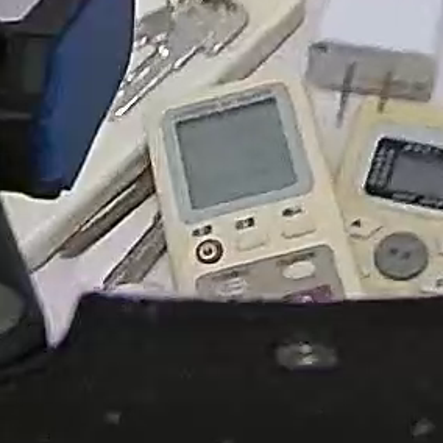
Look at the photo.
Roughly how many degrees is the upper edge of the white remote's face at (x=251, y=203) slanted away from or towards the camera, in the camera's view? away by 26°
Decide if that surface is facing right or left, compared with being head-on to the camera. left
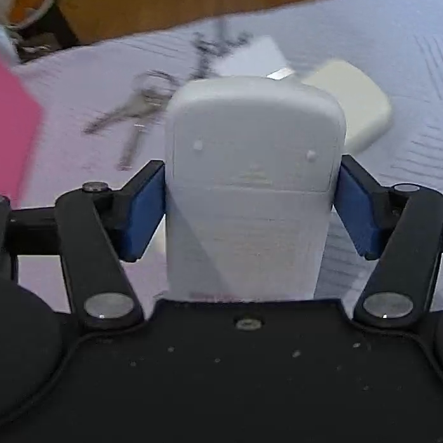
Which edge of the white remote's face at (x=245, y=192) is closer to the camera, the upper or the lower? upper
